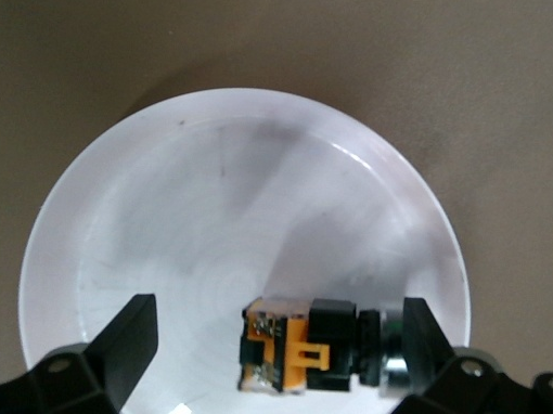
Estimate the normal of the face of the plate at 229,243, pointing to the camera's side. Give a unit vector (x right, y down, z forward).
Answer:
[-0.12, 0.19, -0.97]
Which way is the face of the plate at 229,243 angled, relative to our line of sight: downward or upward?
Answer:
down
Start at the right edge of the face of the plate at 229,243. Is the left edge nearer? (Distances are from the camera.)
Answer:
no
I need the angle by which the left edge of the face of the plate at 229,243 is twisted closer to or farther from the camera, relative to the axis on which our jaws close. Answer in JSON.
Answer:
{"direction": "farther", "degrees": 3}
